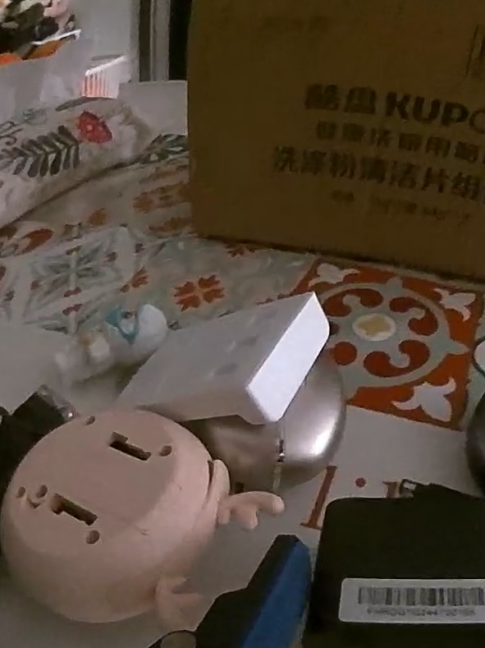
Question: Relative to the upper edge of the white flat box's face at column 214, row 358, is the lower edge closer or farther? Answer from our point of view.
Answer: Closer.

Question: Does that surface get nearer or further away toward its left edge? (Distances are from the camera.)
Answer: Further away.

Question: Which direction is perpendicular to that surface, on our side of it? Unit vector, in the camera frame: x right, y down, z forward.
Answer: x=-0.53, y=-0.77, z=-0.36

